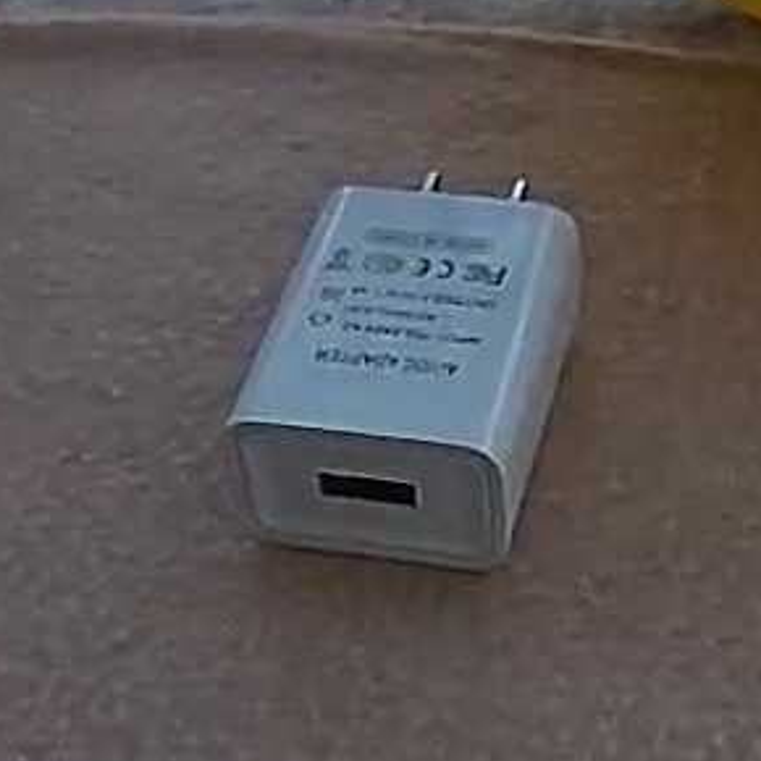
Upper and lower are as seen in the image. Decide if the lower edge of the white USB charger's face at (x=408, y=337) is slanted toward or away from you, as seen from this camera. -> toward
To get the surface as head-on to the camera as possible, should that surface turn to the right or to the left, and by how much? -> turn it 5 deg right
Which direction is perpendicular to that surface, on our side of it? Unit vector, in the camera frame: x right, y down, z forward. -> x=-0.08, y=-0.70, z=-0.71
